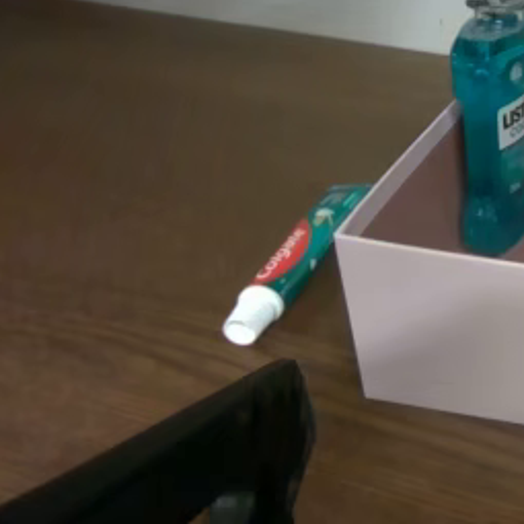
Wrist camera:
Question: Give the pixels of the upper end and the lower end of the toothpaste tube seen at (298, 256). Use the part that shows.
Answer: (356, 177) and (234, 342)

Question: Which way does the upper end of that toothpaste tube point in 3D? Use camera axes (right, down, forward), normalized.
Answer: x=0.41, y=-0.58, z=0.70

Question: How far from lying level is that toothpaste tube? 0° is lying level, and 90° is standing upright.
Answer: 1°

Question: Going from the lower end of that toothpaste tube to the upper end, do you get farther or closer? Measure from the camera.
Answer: farther

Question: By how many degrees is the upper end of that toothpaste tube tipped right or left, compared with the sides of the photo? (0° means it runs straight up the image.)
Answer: right by 36°

